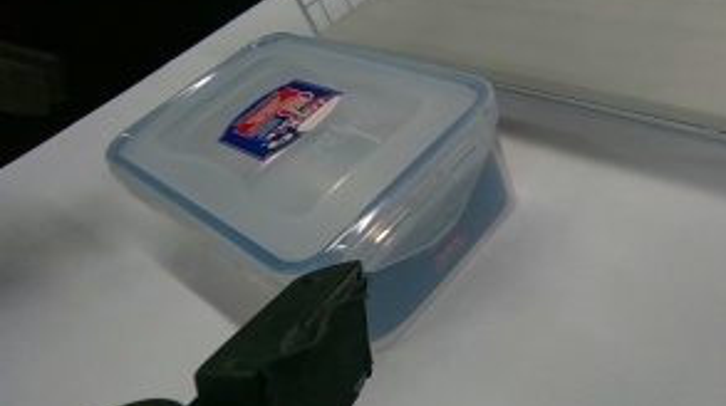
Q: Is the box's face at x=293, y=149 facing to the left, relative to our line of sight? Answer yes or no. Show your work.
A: Normal (right, down, forward): x=-0.42, y=-0.67, z=-0.61
Result: Yes
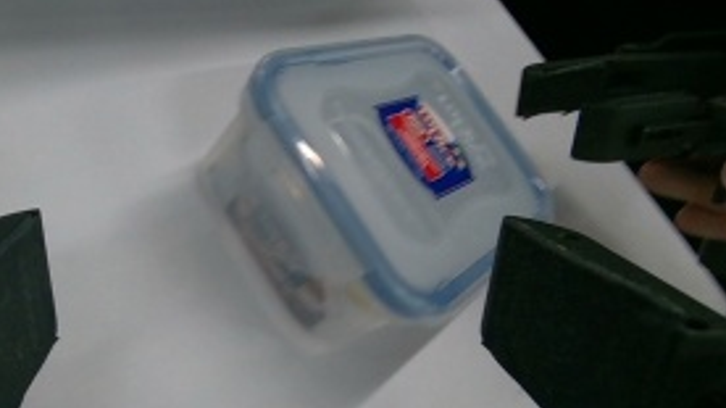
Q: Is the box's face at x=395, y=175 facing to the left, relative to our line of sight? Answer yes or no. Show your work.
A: Normal (right, down, forward): x=0.65, y=-0.49, z=-0.58
Result: No
